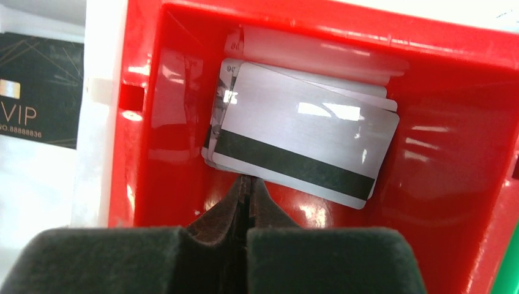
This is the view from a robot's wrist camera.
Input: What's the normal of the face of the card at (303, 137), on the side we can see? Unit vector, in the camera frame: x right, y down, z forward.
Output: x=-0.04, y=0.17, z=-0.98
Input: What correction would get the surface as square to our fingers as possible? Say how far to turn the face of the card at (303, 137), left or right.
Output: turn it 2 degrees right
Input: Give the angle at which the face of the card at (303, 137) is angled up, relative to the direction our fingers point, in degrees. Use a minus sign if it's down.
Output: 40
